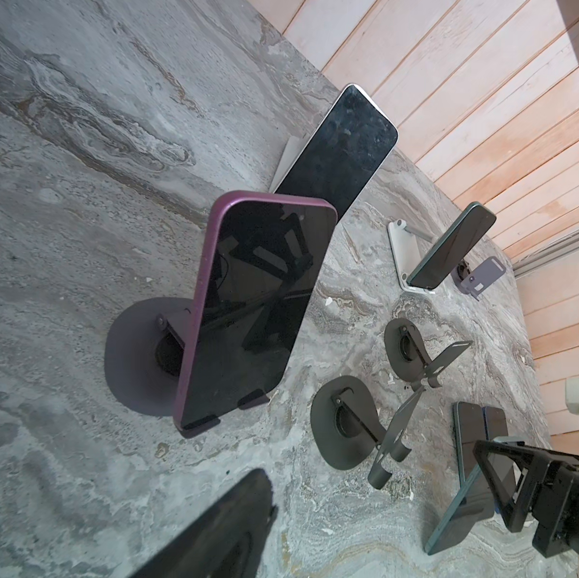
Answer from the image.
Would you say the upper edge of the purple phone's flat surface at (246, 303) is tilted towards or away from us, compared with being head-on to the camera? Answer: towards us
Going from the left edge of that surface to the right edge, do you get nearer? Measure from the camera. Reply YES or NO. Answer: NO
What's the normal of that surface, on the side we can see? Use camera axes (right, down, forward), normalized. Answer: [0.58, 0.56, -0.59]
